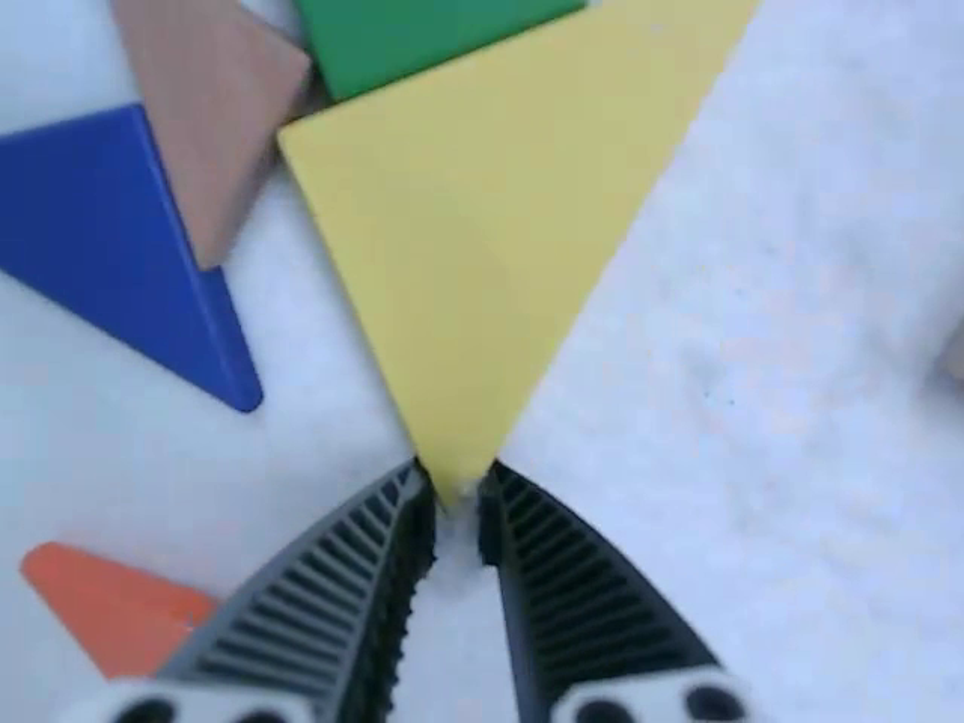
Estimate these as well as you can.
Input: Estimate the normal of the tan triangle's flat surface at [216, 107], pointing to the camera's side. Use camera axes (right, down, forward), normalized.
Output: (-0.09, 0.34, -0.94)
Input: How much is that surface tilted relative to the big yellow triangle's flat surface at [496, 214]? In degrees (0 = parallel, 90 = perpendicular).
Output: 8°
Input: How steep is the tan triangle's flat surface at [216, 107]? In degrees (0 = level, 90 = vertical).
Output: 3°
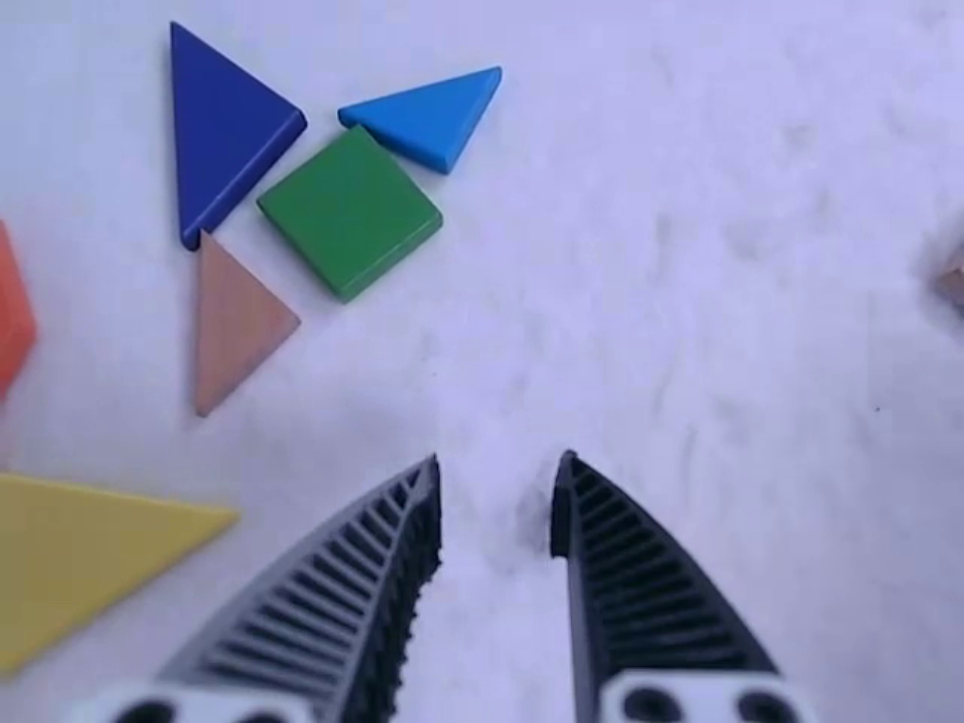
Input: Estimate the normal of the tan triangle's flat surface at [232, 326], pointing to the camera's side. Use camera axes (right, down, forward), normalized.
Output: (0.00, -0.22, -0.98)
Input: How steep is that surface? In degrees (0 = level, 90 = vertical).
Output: 0°
